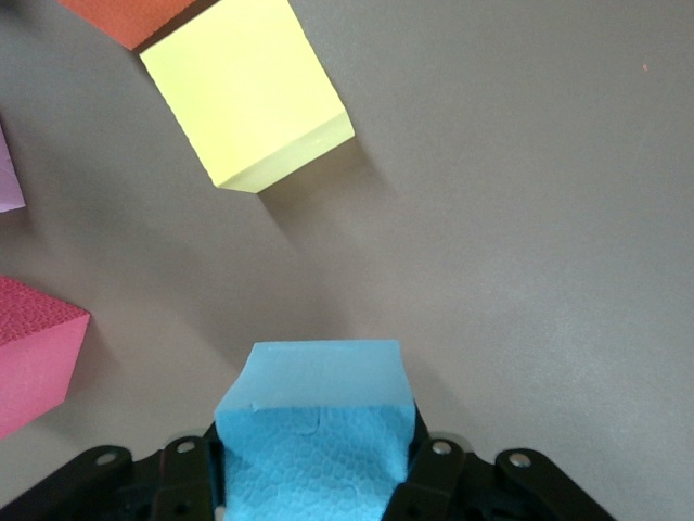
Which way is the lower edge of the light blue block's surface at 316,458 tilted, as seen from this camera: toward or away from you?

Away.

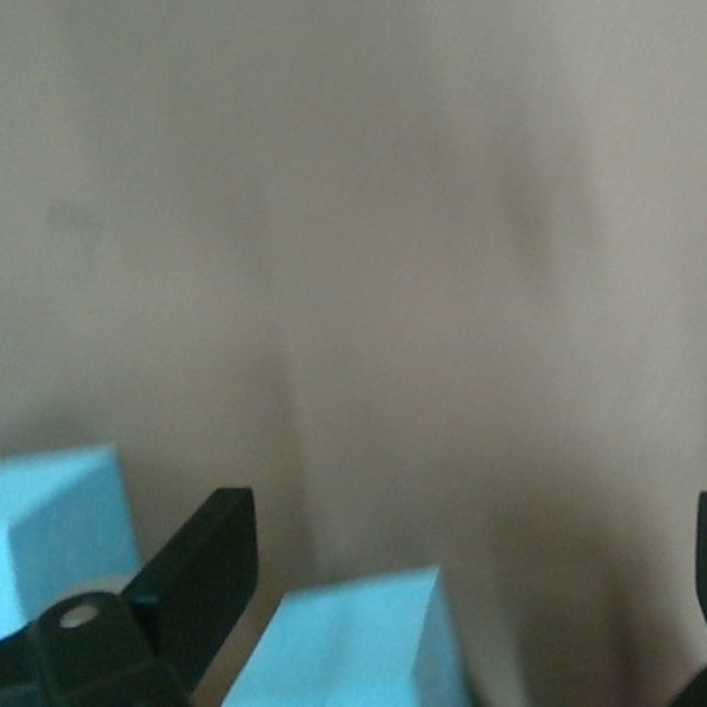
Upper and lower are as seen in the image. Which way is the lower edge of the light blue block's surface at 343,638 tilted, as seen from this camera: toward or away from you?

Toward.

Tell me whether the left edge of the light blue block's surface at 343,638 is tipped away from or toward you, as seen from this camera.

Away.

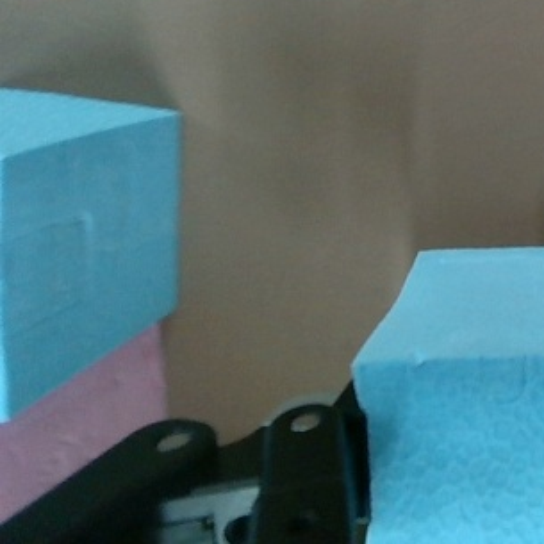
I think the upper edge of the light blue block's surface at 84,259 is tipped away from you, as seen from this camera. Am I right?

No.

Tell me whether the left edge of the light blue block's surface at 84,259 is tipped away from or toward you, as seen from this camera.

Toward.

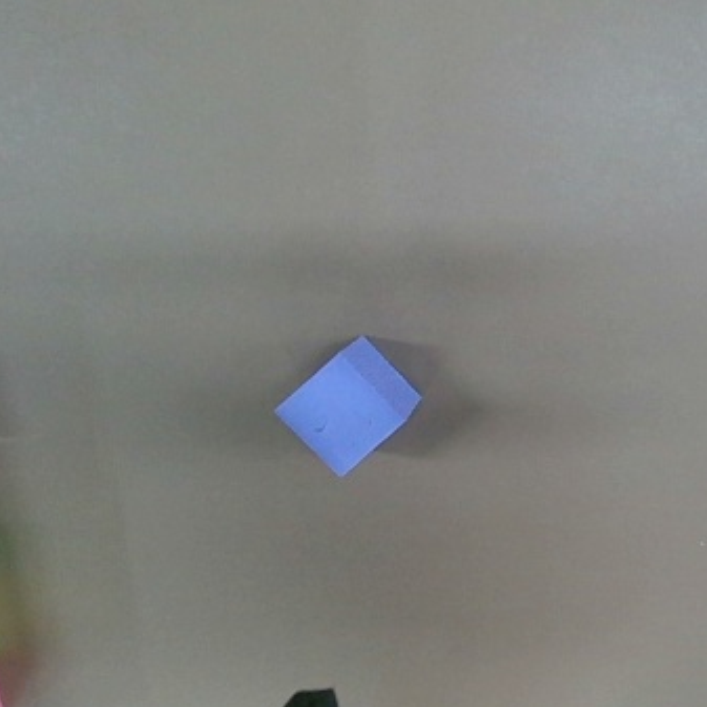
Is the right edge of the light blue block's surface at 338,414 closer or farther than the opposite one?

Closer.

